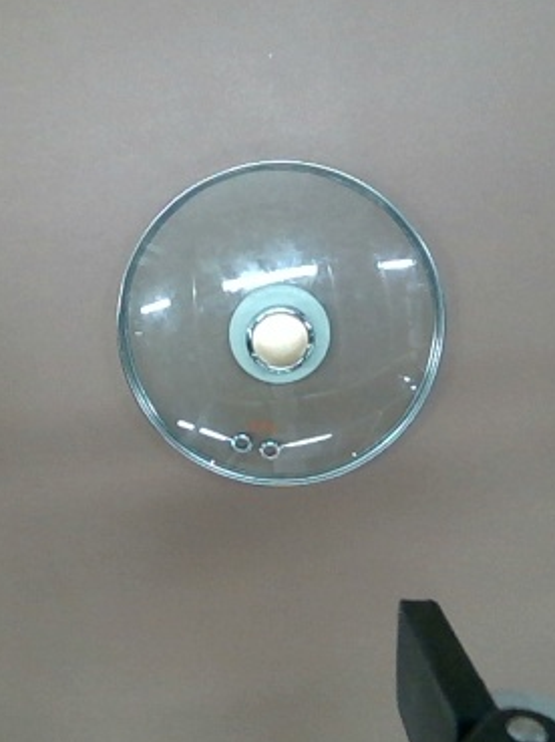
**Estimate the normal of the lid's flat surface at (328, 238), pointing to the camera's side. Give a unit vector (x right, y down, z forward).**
(0.02, 0.17, -0.99)

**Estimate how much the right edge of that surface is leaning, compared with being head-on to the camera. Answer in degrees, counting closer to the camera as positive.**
-5

